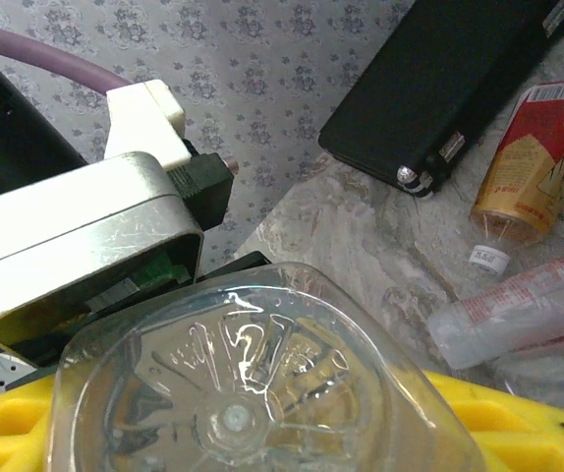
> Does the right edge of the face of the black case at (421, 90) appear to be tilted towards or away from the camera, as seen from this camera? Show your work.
Normal (right, down, forward): [-0.67, -0.41, -0.61]
Result: towards
